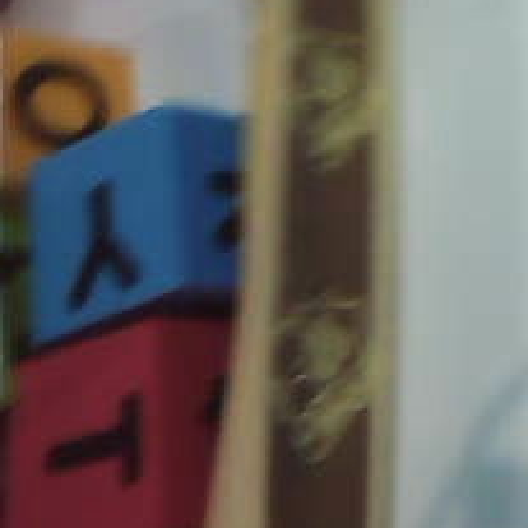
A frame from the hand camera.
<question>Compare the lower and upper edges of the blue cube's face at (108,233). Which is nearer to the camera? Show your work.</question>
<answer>Normal (right, down, forward): x=-0.70, y=-0.08, z=-0.71
Result: lower</answer>
